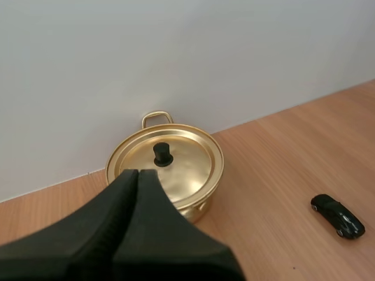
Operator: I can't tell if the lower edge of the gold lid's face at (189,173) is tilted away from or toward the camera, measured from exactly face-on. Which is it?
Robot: toward the camera
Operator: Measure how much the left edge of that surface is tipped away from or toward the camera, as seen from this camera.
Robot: away from the camera by 5 degrees
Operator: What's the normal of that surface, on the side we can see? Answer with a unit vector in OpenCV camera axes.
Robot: x=-0.08, y=-0.78, z=-0.63
